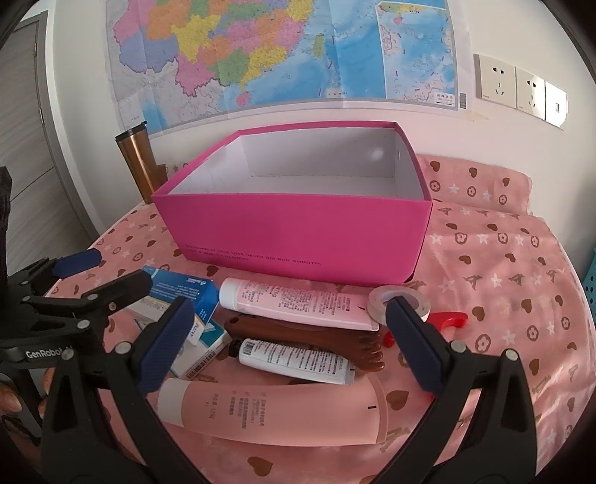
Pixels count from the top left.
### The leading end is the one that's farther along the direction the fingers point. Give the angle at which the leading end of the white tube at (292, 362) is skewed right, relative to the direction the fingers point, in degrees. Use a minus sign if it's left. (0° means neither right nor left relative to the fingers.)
-73

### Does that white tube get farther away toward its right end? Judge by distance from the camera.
nope

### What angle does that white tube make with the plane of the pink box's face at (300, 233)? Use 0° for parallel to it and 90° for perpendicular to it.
2°

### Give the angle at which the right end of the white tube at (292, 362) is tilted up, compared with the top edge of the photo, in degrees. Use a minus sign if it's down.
-13

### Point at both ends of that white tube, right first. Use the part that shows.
(355, 373) and (230, 344)

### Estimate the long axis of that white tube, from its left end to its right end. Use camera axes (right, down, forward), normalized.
x=0.97, y=0.13, z=-0.22

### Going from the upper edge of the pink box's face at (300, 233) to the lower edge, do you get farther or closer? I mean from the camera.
farther

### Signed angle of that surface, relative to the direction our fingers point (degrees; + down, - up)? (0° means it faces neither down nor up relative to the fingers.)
28

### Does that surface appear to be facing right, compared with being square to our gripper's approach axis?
nope

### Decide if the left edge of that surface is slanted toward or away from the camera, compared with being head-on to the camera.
away

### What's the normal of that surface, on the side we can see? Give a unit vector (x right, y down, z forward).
x=-0.27, y=0.68, z=-0.68

